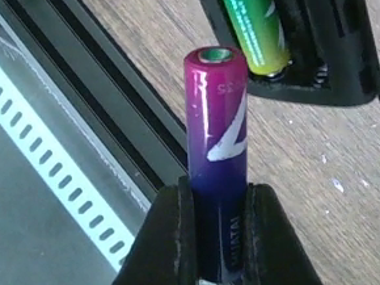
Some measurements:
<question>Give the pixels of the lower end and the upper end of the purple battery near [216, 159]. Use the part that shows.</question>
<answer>[223, 281] and [210, 47]</answer>
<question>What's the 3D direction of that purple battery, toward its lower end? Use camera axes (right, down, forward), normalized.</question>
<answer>(0.07, 0.86, 0.50)</answer>
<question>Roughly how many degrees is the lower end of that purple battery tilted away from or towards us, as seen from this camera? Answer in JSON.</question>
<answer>{"direction": "away", "degrees": 34}</answer>
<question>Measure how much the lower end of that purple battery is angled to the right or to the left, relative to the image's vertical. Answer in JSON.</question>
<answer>{"direction": "right", "degrees": 3}</answer>
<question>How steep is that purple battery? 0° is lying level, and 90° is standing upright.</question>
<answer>2°</answer>
